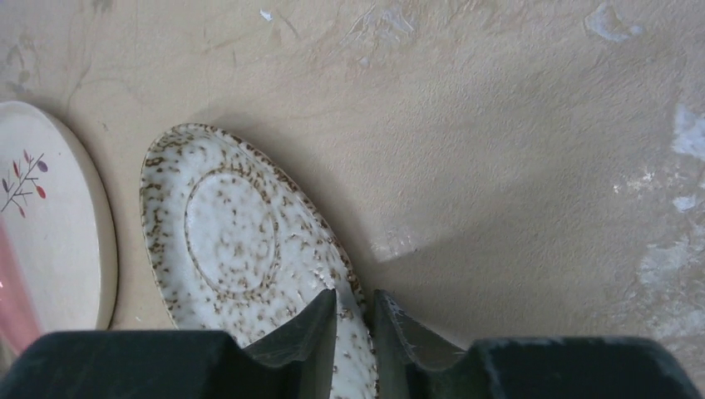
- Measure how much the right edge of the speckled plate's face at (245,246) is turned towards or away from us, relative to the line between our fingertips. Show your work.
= Normal (right, down, forward): [-0.48, 0.11, -0.87]
Line between the fingertips: [1.00, 0.00, 0.00]
Result: Towards us by 28 degrees.
